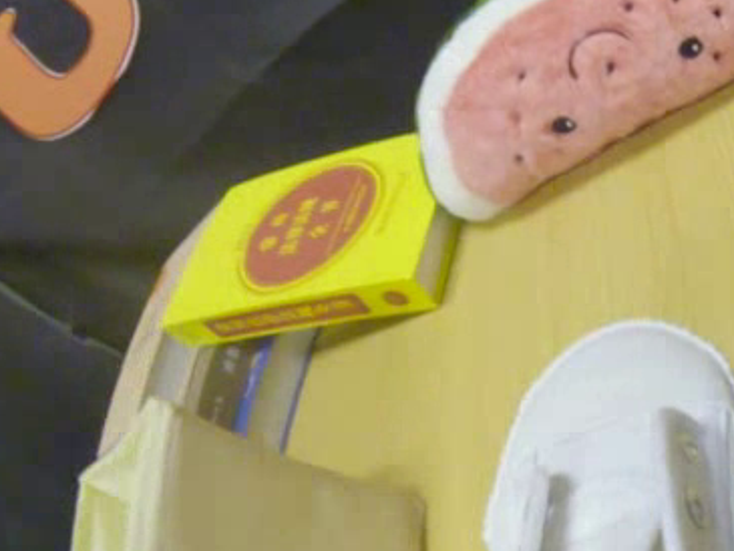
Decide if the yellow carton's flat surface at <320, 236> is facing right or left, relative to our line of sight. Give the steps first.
Normal (right, down, forward): [-0.50, -0.59, -0.64]
Result: Left
